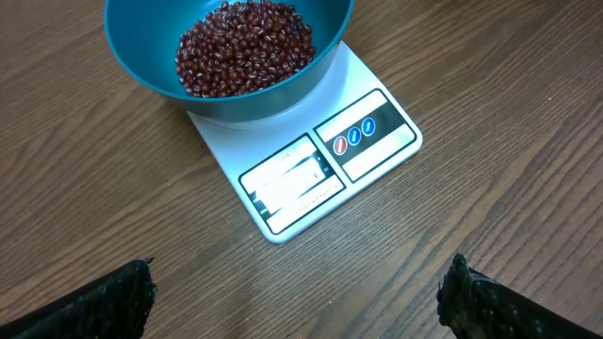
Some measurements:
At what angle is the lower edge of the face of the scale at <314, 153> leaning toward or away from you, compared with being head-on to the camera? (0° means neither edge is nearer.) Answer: 17° toward me
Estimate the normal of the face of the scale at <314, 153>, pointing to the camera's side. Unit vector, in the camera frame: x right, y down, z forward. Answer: x=-0.03, y=-0.25, z=-0.97
